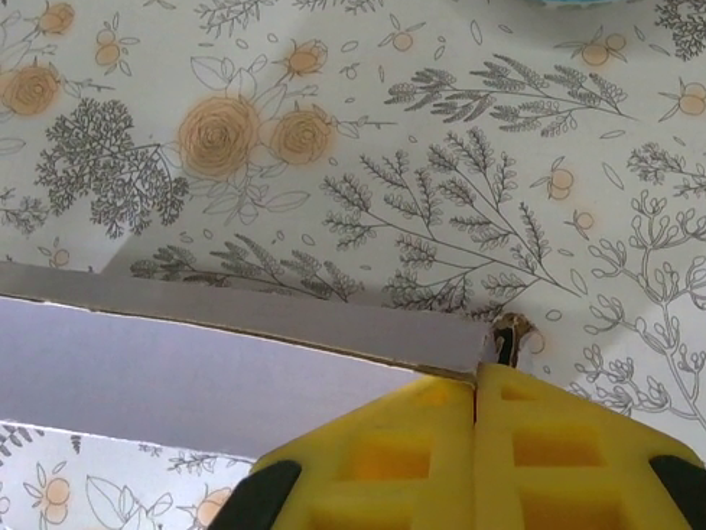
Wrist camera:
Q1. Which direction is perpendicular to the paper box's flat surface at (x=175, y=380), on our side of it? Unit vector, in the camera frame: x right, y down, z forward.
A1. (-0.32, 0.30, -0.90)

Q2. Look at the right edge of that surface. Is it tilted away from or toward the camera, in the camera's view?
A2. Toward

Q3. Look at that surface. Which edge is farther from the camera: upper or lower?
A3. Lower

